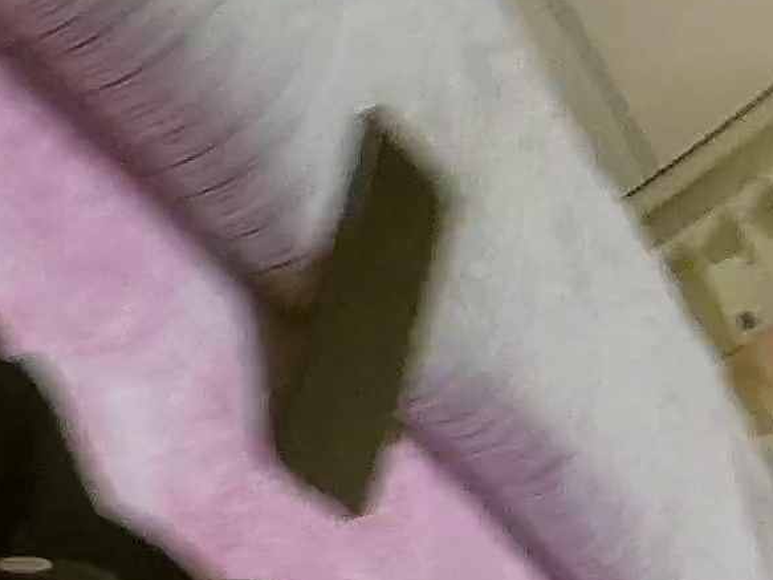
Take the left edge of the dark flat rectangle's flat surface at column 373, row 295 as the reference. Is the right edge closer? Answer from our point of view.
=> no
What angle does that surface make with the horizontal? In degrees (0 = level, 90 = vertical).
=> 34 deg
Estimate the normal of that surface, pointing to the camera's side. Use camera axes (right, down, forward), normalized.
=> x=0.80, y=0.01, z=-0.59
